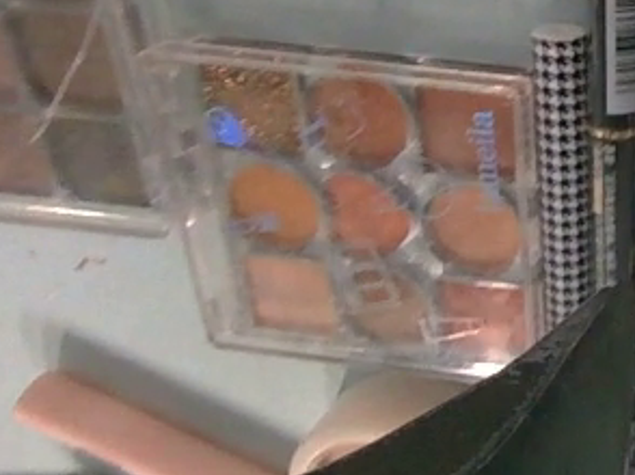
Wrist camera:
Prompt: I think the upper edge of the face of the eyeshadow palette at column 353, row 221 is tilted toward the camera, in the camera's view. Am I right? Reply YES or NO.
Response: YES

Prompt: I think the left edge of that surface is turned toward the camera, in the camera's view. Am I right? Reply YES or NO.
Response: NO

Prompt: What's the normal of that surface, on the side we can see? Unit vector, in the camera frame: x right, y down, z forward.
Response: [-0.50, 0.48, -0.72]

